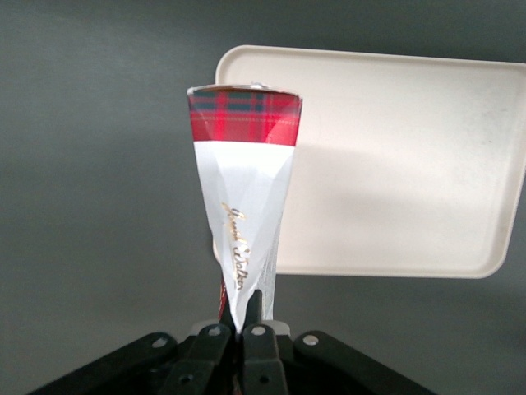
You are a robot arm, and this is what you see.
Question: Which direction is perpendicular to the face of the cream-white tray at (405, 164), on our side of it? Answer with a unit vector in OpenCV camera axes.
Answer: (0.02, 0.21, -0.98)

